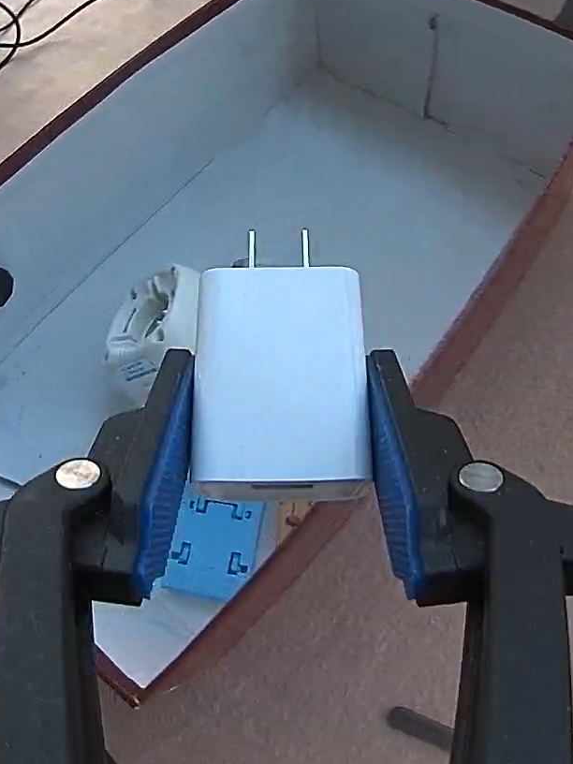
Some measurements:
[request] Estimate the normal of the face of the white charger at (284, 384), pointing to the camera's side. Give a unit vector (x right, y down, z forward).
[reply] [0.03, -0.14, -0.99]
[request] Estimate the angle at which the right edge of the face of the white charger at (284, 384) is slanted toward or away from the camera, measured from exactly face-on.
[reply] 2° away from the camera
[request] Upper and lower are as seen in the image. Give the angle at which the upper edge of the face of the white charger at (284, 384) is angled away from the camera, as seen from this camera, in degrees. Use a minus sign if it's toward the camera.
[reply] 8
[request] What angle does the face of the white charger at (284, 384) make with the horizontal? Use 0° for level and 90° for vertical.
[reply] 14°
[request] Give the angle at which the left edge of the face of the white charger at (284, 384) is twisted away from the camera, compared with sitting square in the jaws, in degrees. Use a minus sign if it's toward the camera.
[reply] -1
